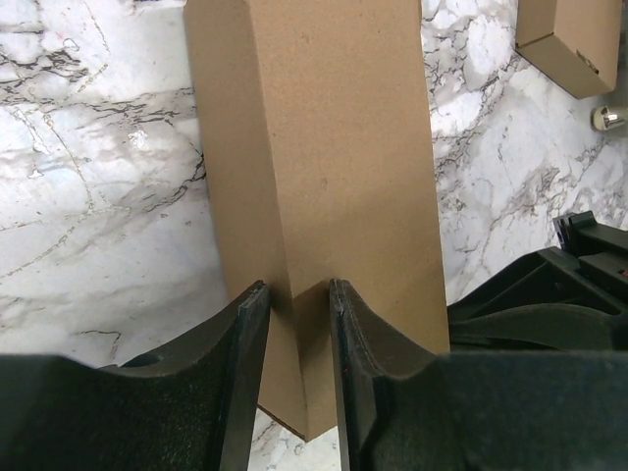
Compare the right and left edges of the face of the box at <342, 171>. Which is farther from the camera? Right.
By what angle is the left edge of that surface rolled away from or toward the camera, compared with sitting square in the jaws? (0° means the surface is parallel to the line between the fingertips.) 35° toward.
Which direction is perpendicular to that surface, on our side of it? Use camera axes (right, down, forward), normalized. [0.57, 0.02, -0.82]
